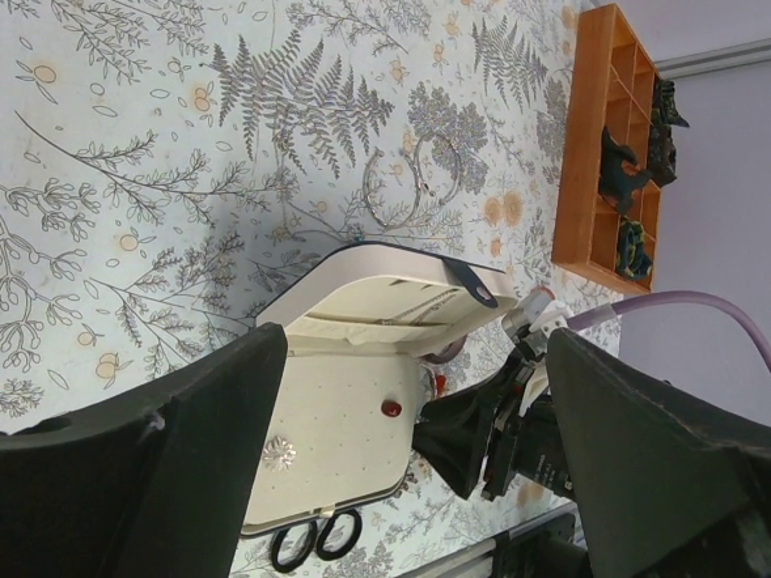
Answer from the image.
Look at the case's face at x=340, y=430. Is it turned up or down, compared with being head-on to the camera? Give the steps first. Normal (right, down, forward): (0.70, 0.08, -0.71)
Result: down
